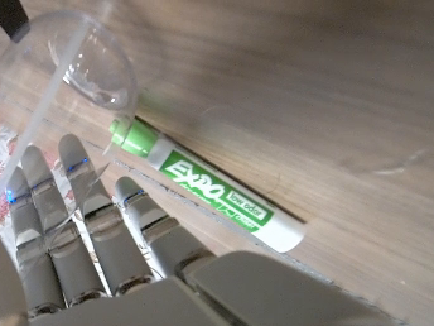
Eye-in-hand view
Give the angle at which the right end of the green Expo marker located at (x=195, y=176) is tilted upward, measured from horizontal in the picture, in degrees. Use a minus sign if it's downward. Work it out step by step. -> Ends: right (x=296, y=245); left (x=114, y=120)
Result: -34
